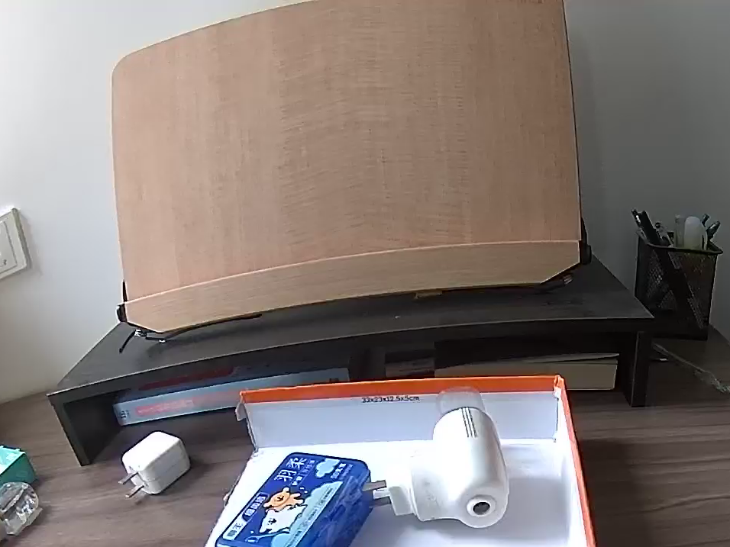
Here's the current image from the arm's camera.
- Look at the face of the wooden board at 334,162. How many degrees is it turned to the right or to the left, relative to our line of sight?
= 11 deg to the left
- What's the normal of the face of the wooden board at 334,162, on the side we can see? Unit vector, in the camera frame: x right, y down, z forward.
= (-0.13, 0.03, -0.99)
